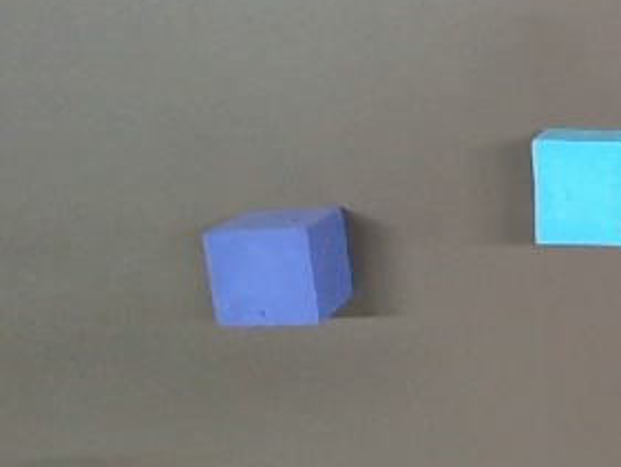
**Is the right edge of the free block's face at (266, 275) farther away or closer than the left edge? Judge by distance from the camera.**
closer

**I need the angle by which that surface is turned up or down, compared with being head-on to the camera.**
19 degrees down

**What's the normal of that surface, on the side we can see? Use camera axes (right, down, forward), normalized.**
[-0.33, 0.26, -0.91]

